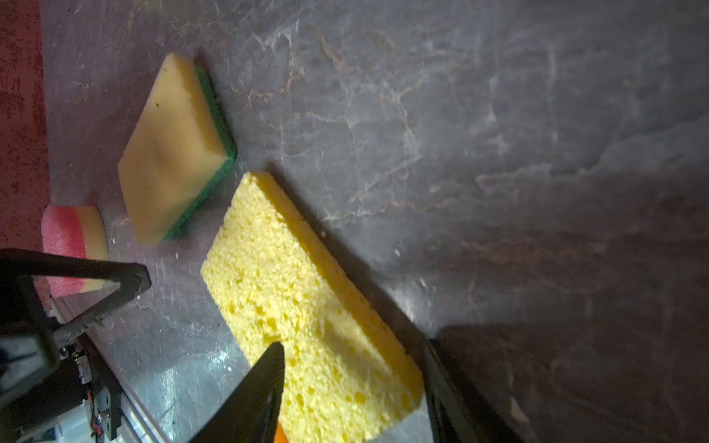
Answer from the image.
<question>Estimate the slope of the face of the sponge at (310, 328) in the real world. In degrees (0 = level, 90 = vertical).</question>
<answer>1°</answer>
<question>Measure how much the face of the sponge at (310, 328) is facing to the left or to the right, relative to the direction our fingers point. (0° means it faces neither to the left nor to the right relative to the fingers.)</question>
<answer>To the left by 35°</answer>
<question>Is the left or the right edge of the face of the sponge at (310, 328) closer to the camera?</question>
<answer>The right edge</answer>
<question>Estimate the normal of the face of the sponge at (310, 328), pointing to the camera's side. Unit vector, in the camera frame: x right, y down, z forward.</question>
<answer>[-0.51, 0.06, -0.86]</answer>
